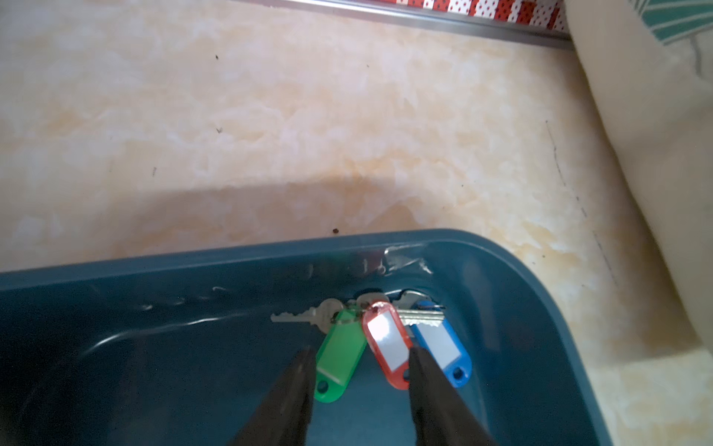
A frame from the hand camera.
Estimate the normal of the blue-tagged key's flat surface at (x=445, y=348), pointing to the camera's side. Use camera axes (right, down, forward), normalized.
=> x=0.04, y=-0.33, z=-0.94
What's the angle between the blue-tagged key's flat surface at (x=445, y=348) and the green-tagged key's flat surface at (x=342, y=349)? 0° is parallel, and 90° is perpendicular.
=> 6°.
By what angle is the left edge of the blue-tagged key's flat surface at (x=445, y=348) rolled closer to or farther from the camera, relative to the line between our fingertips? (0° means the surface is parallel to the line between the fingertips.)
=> 3° closer.
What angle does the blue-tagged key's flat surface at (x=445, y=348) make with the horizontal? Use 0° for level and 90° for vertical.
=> 6°.
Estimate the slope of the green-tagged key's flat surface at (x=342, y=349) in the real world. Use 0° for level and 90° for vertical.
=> 0°.
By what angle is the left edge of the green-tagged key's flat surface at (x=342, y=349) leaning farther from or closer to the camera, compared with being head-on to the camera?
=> 5° closer.
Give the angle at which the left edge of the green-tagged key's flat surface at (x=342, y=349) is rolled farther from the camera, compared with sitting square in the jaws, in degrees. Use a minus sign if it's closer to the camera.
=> -9
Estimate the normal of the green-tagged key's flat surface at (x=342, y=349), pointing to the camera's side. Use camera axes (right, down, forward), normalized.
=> x=0.14, y=-0.35, z=-0.93
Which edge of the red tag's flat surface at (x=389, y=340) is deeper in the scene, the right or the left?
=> Right.
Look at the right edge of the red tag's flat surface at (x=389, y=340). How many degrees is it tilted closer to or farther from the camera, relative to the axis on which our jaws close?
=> 8° farther.
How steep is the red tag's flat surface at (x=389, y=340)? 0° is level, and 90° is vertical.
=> 6°.
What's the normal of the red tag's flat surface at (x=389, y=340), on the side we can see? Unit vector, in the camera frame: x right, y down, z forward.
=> x=0.13, y=-0.24, z=-0.96
